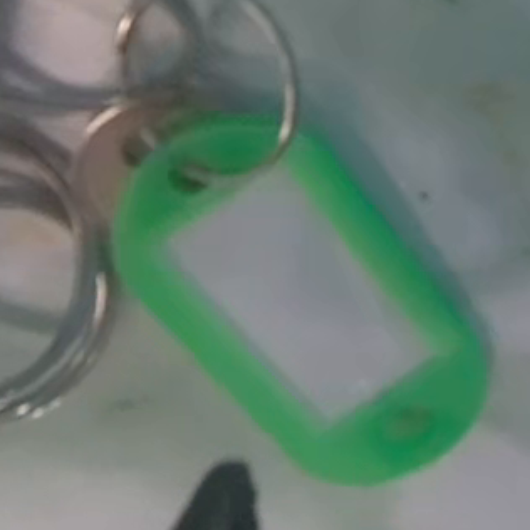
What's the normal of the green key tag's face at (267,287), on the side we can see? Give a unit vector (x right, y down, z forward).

(-0.03, 0.67, -0.74)

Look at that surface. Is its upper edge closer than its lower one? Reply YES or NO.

YES

